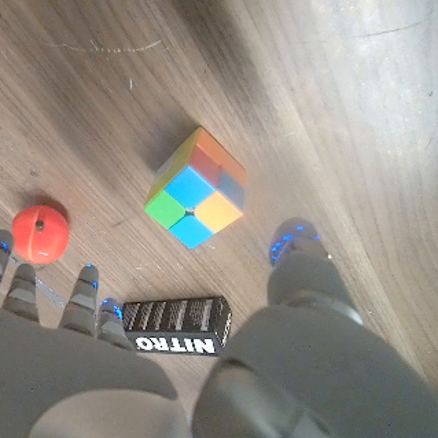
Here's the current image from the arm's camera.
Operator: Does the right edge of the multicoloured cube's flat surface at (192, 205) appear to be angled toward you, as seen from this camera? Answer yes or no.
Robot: yes
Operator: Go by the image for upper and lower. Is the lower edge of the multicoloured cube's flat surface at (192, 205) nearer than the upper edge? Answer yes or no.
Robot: no
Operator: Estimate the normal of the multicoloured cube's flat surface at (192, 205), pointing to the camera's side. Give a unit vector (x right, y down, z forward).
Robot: x=-0.08, y=0.61, z=-0.79
